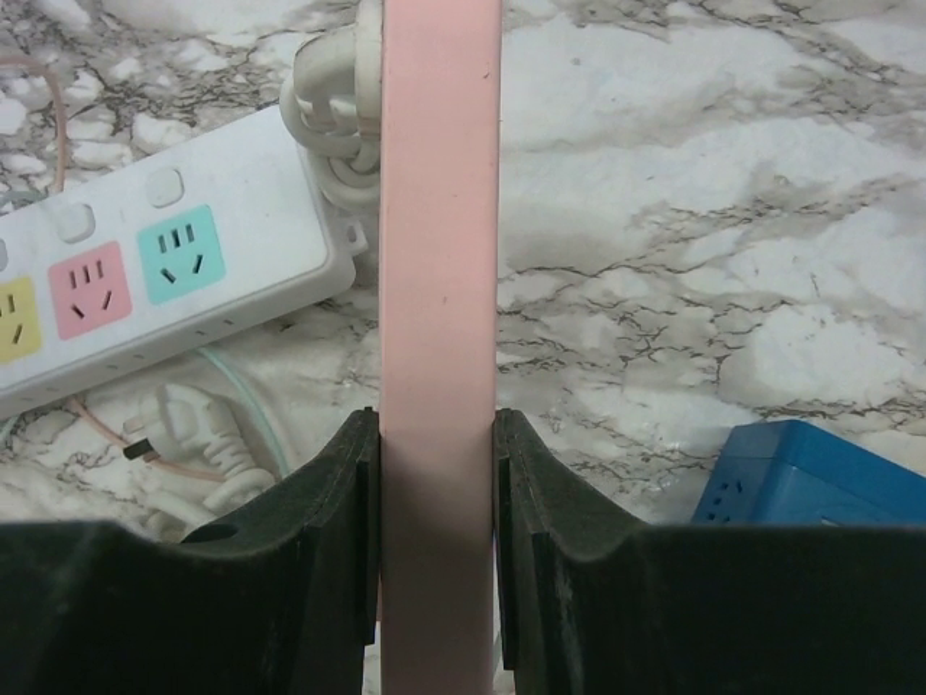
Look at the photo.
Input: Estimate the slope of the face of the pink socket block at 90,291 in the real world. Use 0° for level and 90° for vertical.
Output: 6 degrees
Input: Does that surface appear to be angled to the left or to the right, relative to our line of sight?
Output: Left
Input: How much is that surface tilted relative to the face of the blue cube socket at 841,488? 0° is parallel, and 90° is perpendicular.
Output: 8 degrees
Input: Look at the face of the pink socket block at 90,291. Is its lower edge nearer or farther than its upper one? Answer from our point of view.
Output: Nearer
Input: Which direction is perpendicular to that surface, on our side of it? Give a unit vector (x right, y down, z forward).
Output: [-0.16, -0.12, -0.98]
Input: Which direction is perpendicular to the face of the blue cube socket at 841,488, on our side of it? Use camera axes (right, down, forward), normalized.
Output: [-0.07, -0.23, -0.97]
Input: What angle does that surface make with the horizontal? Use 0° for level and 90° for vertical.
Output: 2 degrees
